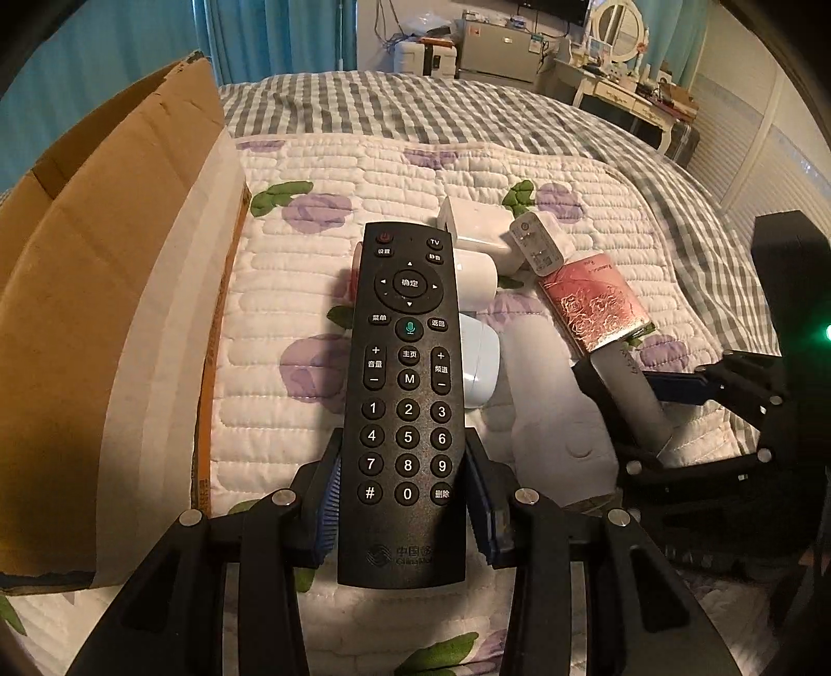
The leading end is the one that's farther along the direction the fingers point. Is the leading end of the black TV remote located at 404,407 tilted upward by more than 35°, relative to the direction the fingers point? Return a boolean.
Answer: True
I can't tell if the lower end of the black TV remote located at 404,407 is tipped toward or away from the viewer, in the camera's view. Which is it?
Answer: Toward.
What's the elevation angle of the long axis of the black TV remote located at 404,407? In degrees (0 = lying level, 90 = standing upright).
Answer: 1°.
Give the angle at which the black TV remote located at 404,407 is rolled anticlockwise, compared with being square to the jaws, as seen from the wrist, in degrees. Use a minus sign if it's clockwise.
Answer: -2
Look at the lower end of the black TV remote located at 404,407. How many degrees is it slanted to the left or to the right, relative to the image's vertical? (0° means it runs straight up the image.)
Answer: Left by 1°.
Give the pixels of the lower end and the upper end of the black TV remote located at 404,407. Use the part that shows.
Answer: 399,590 and 408,221
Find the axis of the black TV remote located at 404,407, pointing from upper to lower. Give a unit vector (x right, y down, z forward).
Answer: [-0.01, 0.89, -0.46]
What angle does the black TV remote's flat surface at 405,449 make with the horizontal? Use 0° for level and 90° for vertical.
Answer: 3°.
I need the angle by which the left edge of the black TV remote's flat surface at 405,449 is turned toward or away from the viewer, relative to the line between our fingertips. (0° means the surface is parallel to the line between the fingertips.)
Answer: Toward by 7°.
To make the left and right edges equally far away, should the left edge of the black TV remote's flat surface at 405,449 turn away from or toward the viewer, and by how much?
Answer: Turn it away from the viewer by 8°.
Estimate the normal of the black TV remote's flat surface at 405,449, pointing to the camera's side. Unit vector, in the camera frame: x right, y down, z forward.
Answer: [0.17, -0.46, -0.87]
